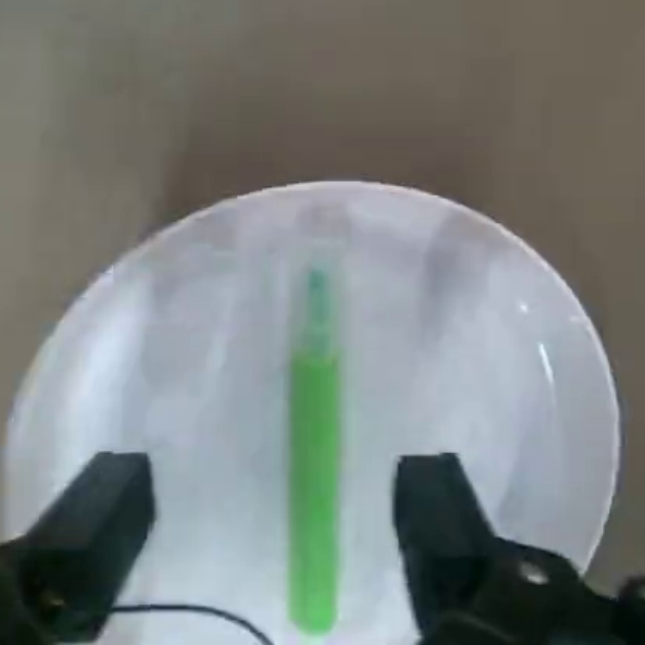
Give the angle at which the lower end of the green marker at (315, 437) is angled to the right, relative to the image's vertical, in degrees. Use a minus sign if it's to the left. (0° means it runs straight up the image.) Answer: 0
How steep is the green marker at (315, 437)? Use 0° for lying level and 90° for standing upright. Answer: 0°
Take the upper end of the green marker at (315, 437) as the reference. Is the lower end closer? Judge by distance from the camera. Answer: no
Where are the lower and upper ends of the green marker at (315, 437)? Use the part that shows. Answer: (313, 633) and (316, 267)
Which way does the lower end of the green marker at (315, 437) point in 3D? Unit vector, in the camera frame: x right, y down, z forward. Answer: x=-0.01, y=0.96, z=0.26
